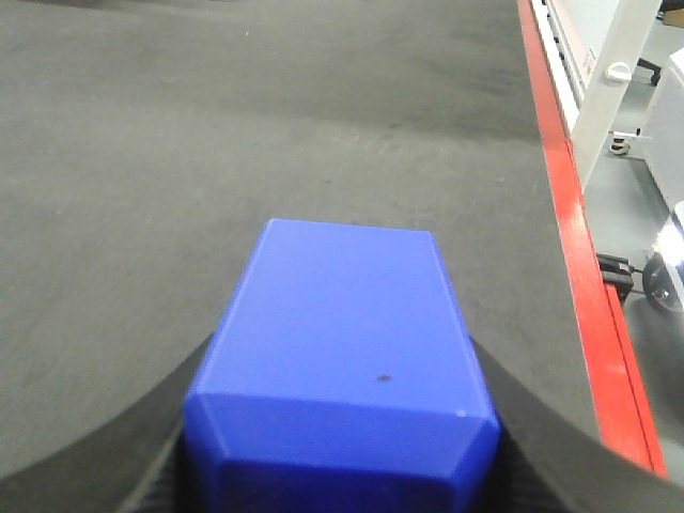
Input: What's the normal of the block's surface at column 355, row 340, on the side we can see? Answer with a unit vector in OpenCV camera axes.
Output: [0.07, -0.89, -0.44]
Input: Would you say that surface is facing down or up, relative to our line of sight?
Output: Up.
